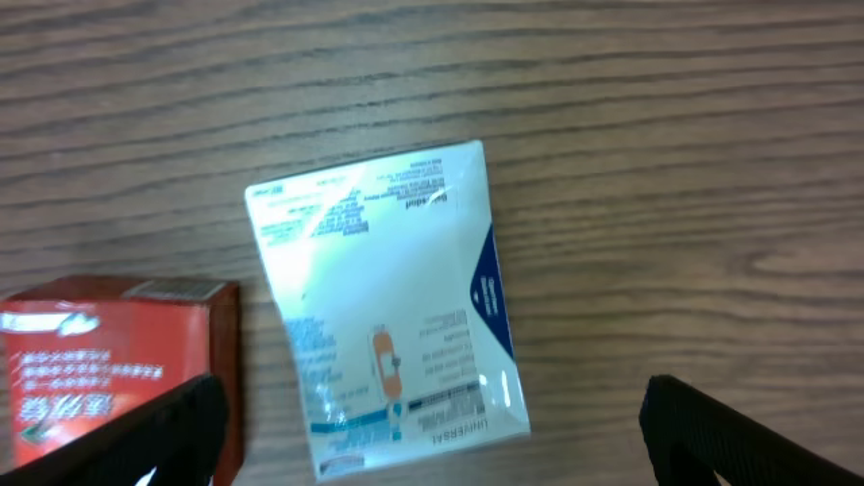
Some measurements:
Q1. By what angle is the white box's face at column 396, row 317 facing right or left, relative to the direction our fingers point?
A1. right by 9°

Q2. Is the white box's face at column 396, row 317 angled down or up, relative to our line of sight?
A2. down

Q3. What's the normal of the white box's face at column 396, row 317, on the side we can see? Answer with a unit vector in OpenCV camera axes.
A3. (0.16, 0.11, -0.98)

